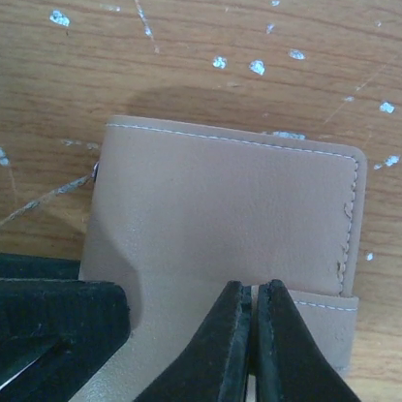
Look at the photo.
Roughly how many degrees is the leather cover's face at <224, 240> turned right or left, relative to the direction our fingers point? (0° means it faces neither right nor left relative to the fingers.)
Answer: right by 7 deg
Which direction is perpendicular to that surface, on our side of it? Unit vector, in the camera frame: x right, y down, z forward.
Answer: x=-0.05, y=0.06, z=-1.00
